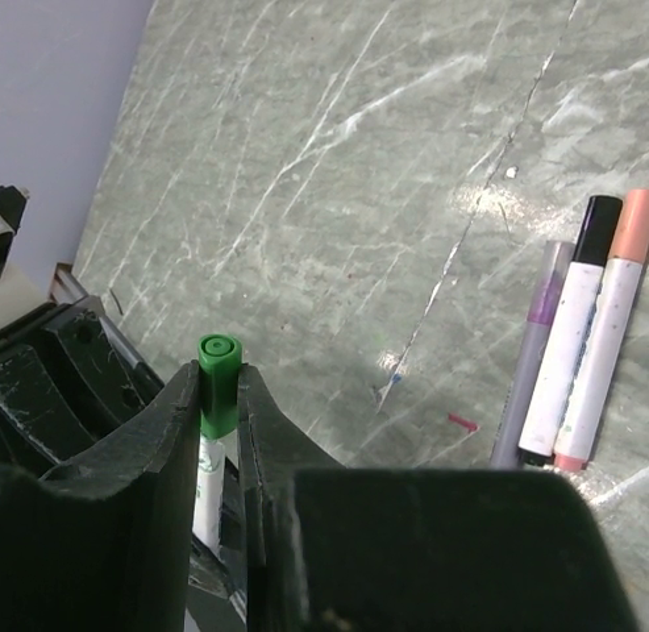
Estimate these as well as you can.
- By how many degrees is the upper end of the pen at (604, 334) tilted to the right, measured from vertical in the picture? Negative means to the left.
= 14
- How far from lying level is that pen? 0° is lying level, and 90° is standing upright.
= 0°.
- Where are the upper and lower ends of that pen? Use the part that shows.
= (639, 189) and (570, 471)
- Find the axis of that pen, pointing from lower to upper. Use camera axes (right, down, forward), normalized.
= x=0.21, y=-0.98, z=-0.02
